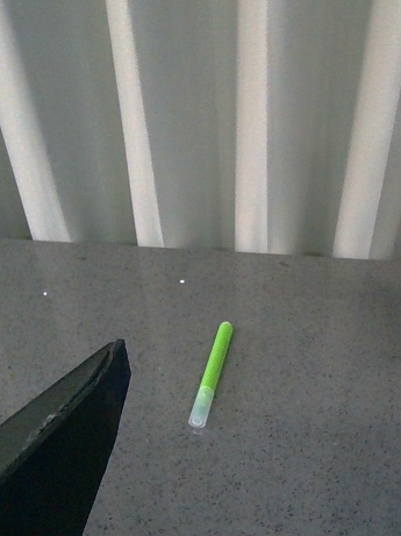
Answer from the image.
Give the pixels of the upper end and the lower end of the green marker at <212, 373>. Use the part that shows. <228, 322> and <195, 427>
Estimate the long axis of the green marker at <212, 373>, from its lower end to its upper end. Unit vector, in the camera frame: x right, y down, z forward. (0.26, -0.57, 0.78)
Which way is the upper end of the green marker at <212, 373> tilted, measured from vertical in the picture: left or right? Right.
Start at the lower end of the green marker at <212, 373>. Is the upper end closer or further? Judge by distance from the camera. Further.
